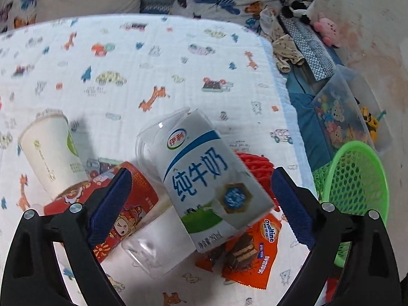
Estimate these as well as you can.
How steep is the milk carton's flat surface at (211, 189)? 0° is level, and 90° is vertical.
38 degrees
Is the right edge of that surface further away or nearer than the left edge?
Nearer
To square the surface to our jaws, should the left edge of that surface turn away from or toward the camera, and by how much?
Turn it toward the camera by 25 degrees
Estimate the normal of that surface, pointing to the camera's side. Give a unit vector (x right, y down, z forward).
(-0.39, -0.25, -0.89)
